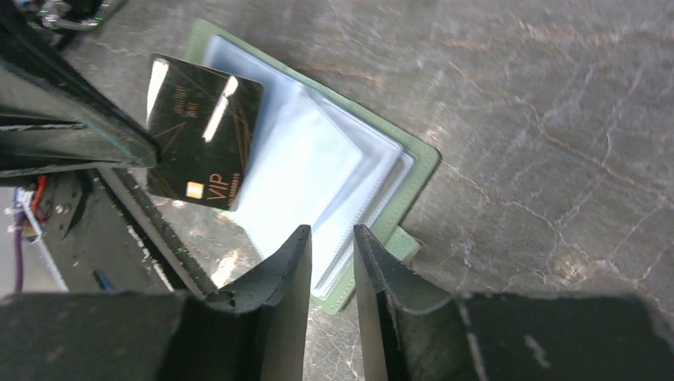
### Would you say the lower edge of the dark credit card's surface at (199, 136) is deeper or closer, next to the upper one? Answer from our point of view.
Deeper

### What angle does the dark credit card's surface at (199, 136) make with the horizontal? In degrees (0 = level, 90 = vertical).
50°

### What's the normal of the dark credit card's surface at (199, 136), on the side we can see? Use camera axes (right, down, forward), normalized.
(0.26, 0.33, -0.91)

